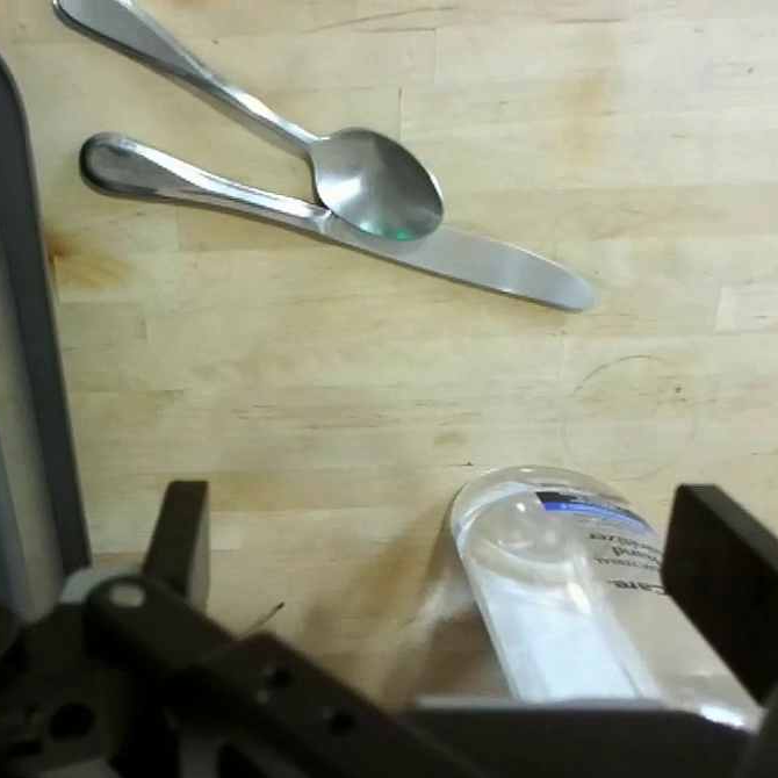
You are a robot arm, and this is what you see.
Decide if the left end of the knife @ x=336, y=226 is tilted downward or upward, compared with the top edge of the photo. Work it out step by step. Ends: left x=80, y=155; right x=594, y=297
Result: Upward
